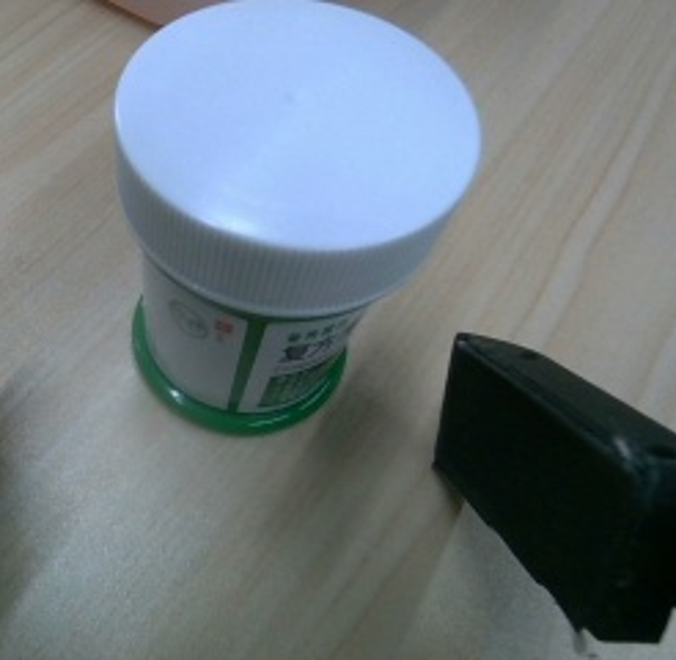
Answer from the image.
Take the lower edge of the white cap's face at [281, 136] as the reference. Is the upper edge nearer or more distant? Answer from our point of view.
More distant.
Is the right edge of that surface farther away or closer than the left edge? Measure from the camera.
Farther away.
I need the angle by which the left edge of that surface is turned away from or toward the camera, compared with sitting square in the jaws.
0°.
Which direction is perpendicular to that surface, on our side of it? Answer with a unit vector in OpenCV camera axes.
[0.26, -0.48, -0.84]
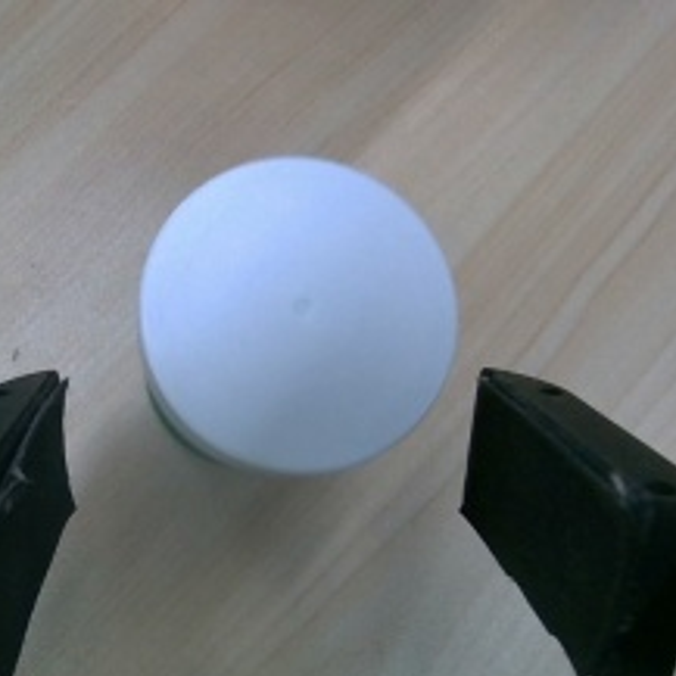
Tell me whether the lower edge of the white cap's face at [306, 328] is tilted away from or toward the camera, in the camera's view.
Toward the camera.
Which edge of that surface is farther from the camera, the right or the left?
The right edge.
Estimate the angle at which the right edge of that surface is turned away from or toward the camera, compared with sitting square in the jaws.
Away from the camera by 4°.
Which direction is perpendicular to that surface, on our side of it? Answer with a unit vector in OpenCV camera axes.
[0.27, -0.18, -0.95]
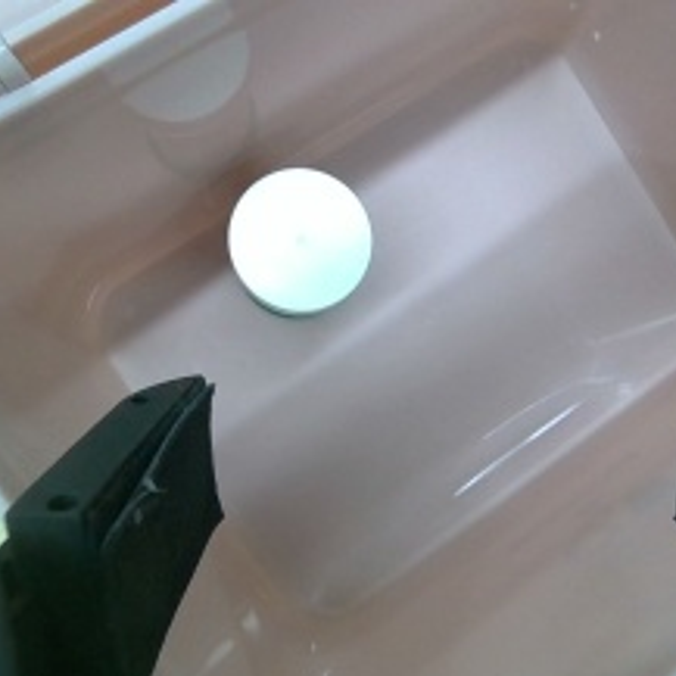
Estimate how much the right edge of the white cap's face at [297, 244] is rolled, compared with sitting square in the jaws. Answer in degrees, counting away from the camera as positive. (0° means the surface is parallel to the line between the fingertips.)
9
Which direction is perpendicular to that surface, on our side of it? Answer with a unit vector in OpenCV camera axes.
[0.08, -0.06, -0.99]
